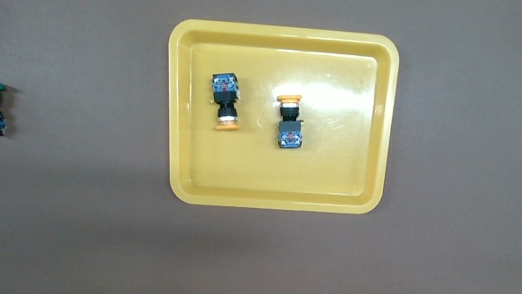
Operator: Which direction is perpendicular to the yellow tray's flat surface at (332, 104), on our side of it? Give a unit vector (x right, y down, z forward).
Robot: (-0.07, 0.04, -1.00)
